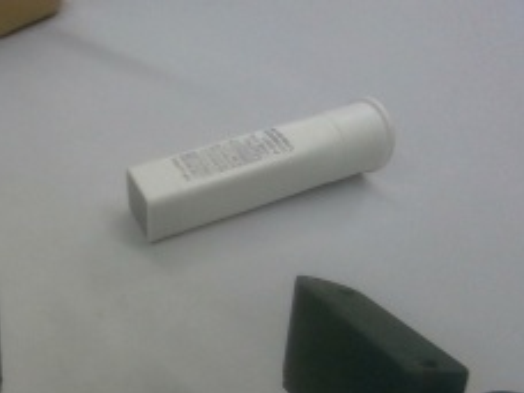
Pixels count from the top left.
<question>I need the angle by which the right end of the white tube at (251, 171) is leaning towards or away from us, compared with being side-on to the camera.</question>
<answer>28° away</answer>
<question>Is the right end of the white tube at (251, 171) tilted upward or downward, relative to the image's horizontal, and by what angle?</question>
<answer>17° up</answer>
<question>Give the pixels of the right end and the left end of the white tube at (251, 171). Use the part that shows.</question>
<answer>(392, 128) and (130, 208)</answer>
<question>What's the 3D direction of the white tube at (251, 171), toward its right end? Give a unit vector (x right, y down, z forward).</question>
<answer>[0.86, -0.26, 0.45]</answer>
